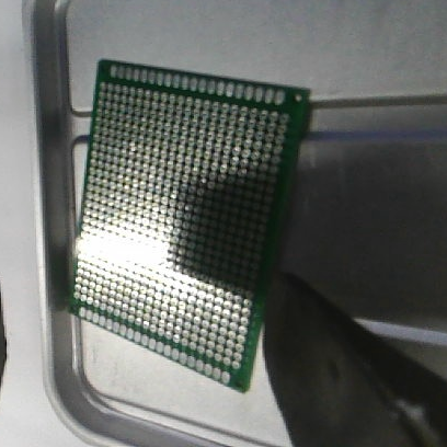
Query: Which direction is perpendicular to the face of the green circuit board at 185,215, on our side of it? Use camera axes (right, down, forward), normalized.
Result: [-0.38, 0.19, -0.90]
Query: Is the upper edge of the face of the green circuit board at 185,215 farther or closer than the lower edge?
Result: closer
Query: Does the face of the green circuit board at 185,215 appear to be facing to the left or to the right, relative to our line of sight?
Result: left
